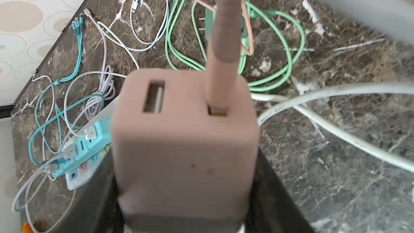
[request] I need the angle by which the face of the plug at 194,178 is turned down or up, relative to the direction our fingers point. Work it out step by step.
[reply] Normal (right, down, forward): x=0.03, y=0.68, z=-0.73
Fingers: x=-0.08, y=-0.75, z=0.66
Result: up by 6 deg
